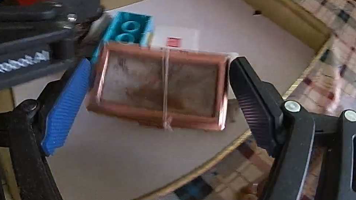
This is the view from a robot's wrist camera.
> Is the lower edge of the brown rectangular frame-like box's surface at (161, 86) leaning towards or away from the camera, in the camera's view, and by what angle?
Towards by 10°.
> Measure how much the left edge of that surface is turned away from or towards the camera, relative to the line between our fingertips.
Away by 4°.
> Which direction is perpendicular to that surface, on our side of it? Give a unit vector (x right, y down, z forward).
x=0.00, y=-0.12, z=-0.99
